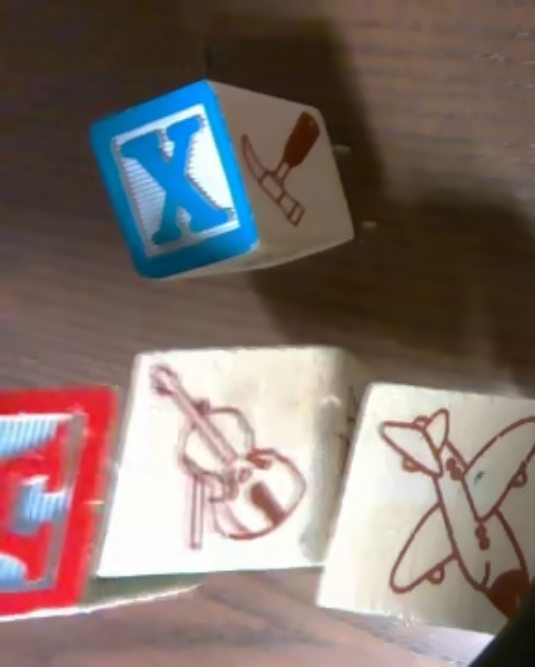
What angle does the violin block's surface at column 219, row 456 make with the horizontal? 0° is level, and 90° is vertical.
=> 28°
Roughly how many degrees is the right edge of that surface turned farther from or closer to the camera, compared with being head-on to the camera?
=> closer by 30°
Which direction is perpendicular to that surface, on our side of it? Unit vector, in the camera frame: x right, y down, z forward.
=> (-0.44, -0.23, -0.87)
